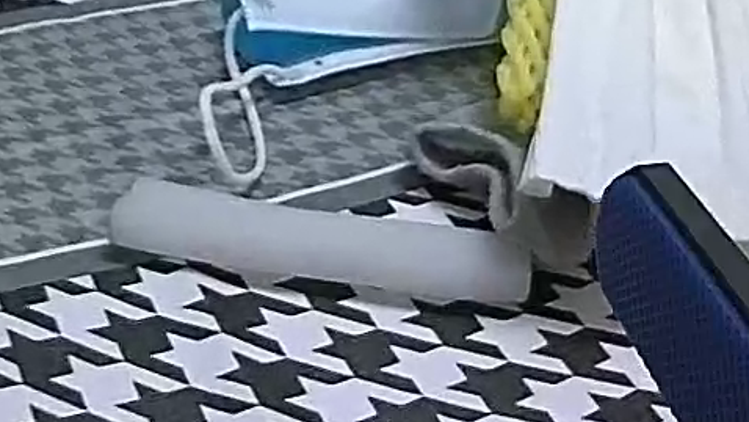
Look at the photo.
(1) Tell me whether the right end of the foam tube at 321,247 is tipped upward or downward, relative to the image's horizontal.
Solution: Down
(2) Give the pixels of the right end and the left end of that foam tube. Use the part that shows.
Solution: 532,276 and 112,207
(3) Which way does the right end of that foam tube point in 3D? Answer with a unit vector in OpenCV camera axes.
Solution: (0.99, 0.16, 0.04)
